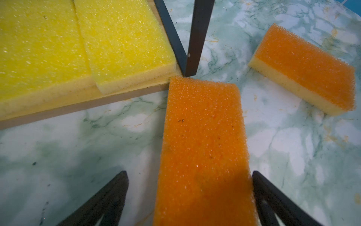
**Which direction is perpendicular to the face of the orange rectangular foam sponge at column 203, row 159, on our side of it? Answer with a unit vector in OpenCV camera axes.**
x=0.09, y=-0.38, z=-0.92

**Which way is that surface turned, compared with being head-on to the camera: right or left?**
Right.

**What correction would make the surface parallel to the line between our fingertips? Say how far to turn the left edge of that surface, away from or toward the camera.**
Turn it 8° away from the camera.

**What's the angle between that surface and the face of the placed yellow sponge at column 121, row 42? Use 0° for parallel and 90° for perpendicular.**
1°.

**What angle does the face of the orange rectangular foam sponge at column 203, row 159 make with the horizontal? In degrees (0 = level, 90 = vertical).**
1°.

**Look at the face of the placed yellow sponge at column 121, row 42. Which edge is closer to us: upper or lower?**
The lower edge.

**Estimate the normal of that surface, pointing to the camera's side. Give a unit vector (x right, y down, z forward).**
x=0.09, y=-0.36, z=-0.93

